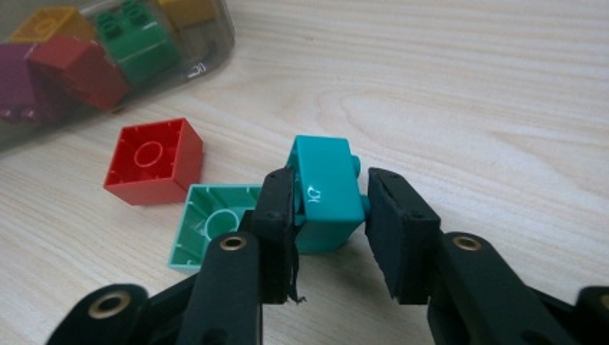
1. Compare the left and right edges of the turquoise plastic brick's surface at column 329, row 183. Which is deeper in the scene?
Right.
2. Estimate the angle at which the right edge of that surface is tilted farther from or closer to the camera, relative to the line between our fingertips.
9 degrees farther.
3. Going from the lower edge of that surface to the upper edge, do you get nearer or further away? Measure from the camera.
Further away.
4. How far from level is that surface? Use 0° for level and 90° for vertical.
20 degrees.
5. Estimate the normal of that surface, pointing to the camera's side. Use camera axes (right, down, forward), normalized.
[0.16, -0.56, -0.81]
